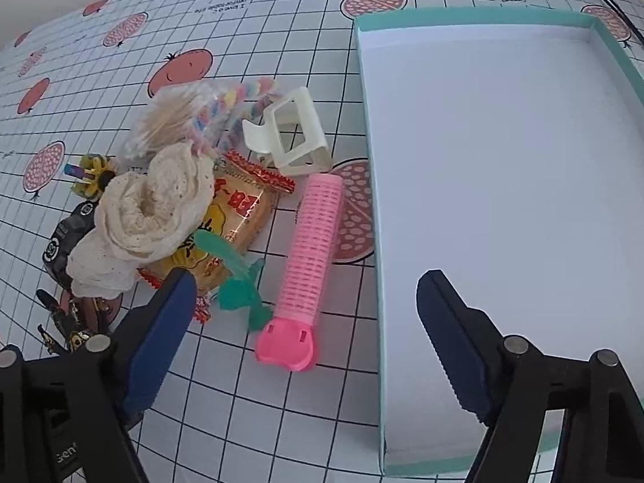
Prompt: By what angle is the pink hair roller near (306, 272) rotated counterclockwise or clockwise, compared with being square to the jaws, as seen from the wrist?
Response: 16° clockwise.

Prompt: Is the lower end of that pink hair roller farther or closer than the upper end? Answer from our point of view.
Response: Closer.

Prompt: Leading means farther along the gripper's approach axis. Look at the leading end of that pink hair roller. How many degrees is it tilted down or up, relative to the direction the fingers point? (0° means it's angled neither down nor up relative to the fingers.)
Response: 46° up.

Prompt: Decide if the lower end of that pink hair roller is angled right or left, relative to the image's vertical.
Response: Left.

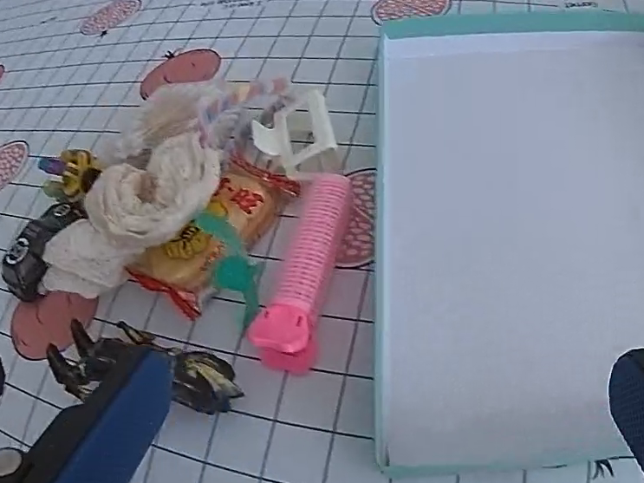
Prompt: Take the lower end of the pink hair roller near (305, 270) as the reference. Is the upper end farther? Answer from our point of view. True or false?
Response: True.

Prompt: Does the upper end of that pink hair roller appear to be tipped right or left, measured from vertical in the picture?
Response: Right.

